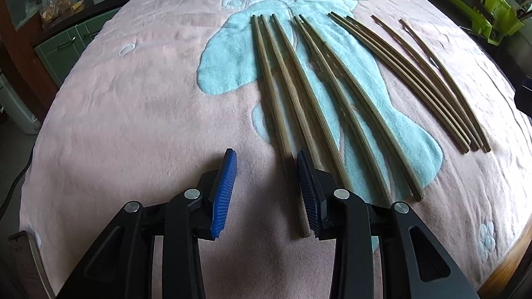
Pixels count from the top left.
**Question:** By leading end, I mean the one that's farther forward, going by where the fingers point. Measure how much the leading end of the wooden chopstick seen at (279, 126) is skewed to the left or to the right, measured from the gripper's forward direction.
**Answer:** left by 11°

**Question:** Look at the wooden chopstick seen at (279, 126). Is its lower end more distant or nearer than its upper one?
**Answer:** nearer

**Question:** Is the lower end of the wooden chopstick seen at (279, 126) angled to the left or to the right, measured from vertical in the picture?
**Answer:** right

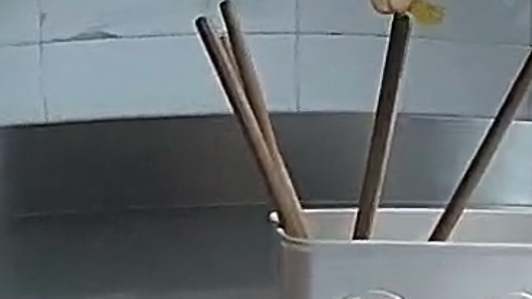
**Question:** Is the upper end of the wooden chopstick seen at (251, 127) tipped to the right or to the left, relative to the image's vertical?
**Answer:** left

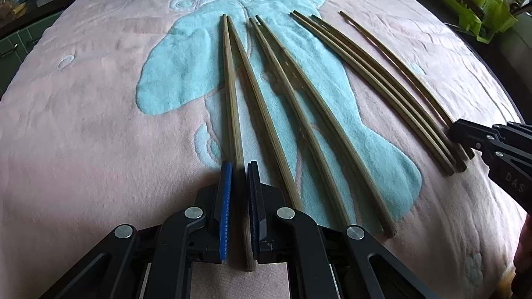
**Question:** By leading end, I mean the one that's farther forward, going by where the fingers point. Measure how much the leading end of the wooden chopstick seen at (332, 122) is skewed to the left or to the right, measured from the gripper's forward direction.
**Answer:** left by 21°

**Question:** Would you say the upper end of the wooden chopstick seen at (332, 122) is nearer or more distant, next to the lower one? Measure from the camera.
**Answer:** more distant

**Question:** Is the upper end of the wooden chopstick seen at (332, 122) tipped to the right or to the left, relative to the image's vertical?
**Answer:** left

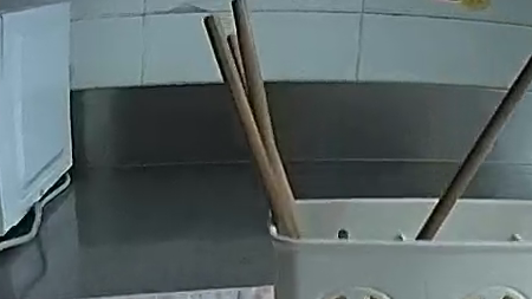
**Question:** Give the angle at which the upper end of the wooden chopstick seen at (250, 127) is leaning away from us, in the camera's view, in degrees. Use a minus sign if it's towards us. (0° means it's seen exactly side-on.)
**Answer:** -3

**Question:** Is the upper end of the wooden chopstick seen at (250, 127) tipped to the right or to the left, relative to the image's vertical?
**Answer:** left

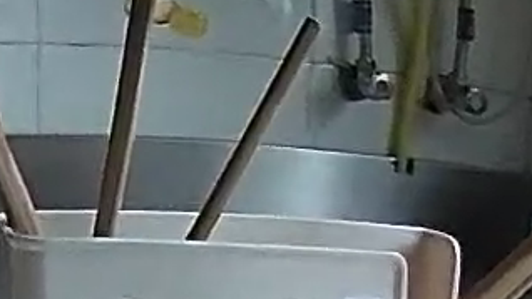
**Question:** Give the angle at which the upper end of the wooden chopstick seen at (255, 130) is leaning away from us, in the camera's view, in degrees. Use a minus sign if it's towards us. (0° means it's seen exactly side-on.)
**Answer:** 7

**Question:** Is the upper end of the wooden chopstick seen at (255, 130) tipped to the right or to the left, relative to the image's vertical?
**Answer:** right

